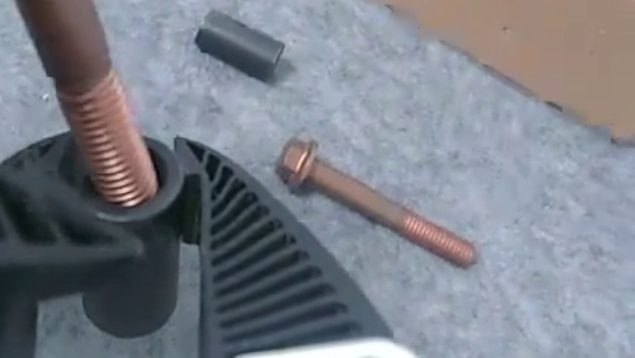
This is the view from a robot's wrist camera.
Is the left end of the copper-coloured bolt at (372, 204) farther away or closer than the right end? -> closer
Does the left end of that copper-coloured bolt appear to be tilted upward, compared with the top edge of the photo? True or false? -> true
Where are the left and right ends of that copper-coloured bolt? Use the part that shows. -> (280, 154) and (475, 260)
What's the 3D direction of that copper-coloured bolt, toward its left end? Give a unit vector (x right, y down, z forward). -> (-0.87, -0.46, -0.21)
